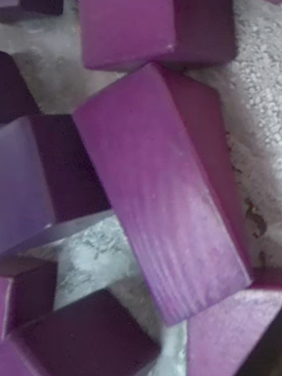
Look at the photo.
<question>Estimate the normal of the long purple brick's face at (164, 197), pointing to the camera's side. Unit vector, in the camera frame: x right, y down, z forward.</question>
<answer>x=-0.61, y=0.23, z=-0.76</answer>
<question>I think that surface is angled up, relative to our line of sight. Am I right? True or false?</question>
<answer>false</answer>
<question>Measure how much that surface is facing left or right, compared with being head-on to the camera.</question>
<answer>37 degrees left</answer>
